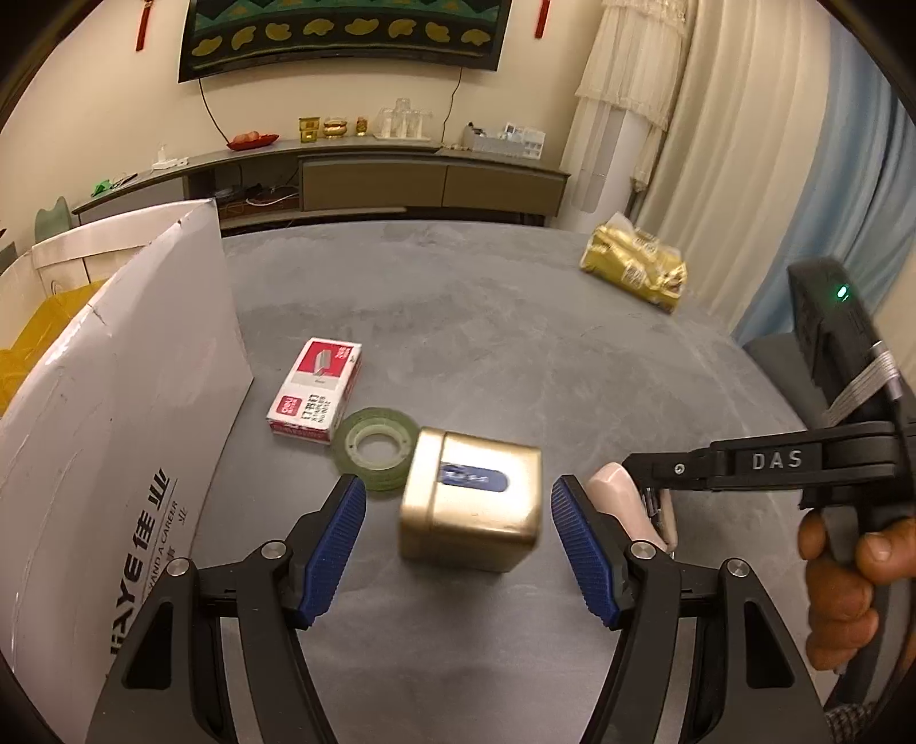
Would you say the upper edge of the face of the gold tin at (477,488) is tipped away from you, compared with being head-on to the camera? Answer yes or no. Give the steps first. Normal (right, down, forward): x=0.16, y=-0.70, z=-0.70
Result: yes
